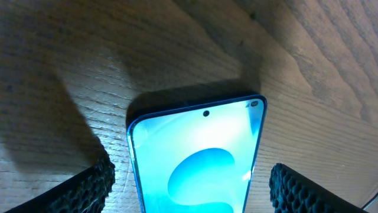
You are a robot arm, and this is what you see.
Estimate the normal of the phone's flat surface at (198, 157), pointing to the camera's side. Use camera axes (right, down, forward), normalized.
[0.35, 0.43, -0.83]

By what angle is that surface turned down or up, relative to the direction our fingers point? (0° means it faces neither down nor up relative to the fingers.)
down by 1 degree

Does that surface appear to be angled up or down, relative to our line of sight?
down

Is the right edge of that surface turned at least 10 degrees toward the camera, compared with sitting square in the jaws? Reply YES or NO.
NO

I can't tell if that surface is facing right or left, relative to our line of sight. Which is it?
right

